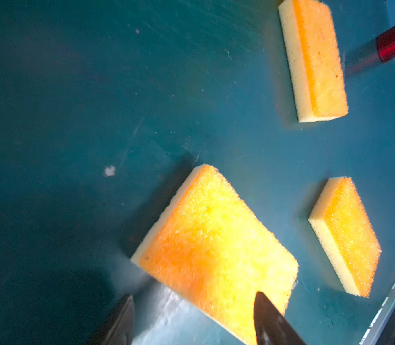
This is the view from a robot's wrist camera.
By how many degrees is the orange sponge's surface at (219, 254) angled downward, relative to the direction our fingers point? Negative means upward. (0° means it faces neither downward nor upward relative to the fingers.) -32
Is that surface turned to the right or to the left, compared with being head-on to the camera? to the right
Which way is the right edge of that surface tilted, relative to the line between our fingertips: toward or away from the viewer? away from the viewer
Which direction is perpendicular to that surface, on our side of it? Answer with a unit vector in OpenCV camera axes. (0.49, -0.15, -0.86)
